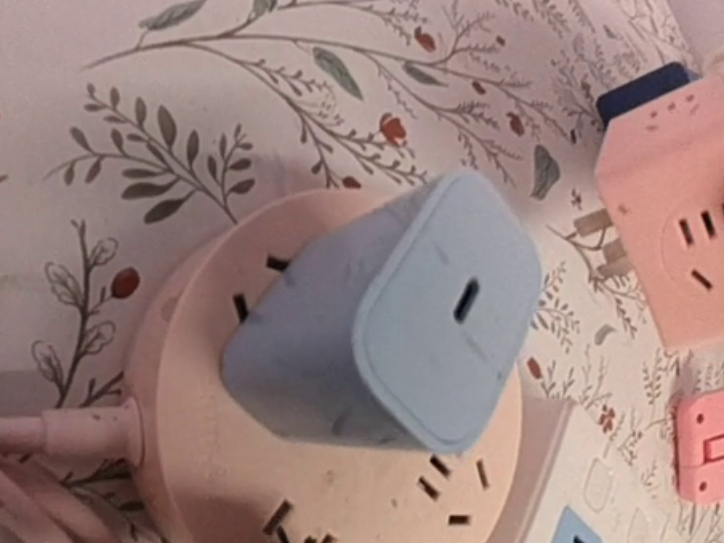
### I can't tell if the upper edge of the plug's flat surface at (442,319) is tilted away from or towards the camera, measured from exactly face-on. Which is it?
away from the camera

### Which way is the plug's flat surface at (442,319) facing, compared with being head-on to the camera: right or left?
right

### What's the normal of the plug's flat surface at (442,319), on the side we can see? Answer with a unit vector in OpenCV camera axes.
[0.57, -0.22, -0.79]

